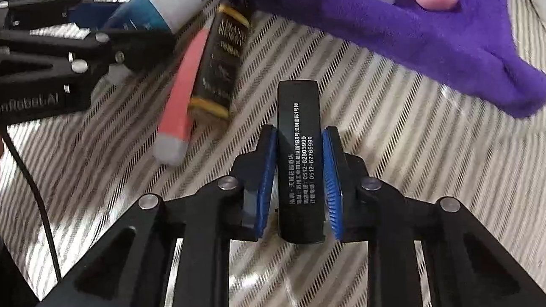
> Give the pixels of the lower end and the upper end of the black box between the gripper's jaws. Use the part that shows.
(303, 244) and (299, 80)
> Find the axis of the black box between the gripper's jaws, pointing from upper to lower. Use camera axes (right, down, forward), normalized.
x=-0.01, y=0.99, z=-0.16
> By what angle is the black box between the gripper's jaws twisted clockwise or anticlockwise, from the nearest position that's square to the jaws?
2° anticlockwise
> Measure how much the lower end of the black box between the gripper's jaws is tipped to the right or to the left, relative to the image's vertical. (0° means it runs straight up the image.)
2° to the right
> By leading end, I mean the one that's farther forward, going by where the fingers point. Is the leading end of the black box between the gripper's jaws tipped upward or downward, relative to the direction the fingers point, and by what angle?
47° upward
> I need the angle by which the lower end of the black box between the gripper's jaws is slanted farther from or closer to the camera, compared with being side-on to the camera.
8° closer to the camera
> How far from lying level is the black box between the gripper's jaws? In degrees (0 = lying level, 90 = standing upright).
1°
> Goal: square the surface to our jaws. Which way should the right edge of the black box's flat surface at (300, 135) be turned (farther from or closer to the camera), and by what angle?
0°
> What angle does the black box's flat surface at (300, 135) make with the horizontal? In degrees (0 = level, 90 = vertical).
3°
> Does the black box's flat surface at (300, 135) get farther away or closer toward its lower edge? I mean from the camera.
closer
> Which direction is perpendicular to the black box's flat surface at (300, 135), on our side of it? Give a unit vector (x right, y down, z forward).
x=-0.10, y=-0.19, z=-0.98
